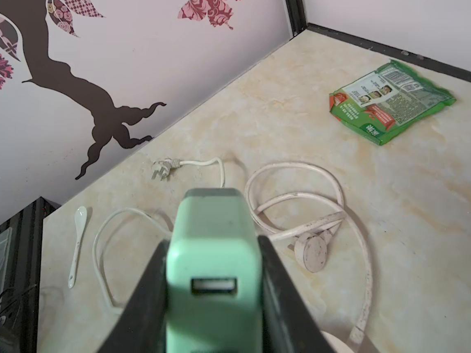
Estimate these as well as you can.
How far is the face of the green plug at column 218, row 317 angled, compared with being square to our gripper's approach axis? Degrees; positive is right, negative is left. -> 0
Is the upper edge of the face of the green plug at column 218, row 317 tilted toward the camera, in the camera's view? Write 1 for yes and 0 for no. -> 1
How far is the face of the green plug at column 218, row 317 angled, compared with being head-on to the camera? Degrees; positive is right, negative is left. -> 2
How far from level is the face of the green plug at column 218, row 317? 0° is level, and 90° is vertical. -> 54 degrees.
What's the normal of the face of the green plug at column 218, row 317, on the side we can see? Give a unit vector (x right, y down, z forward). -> (0.08, 0.24, -0.97)
